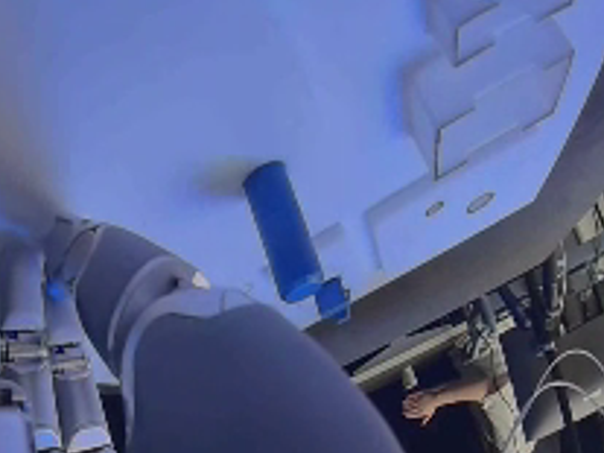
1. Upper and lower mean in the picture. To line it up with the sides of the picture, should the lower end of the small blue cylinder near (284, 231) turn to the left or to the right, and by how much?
Turn it 18° to the left.
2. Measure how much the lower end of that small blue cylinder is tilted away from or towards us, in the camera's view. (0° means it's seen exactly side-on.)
30° towards us.
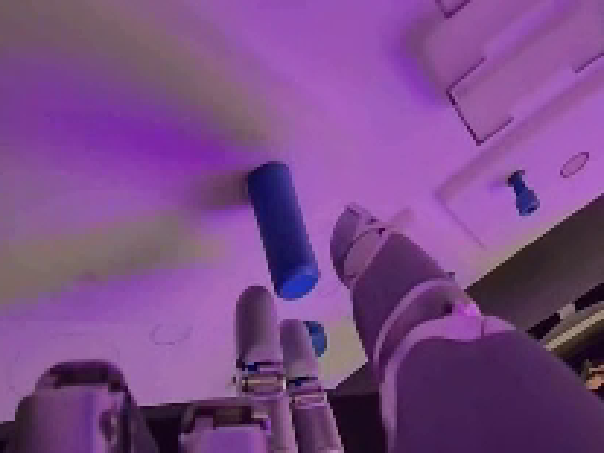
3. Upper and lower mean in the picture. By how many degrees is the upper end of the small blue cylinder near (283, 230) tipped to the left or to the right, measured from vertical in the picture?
17° to the left.
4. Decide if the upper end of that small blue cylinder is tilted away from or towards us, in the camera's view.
Away from us.
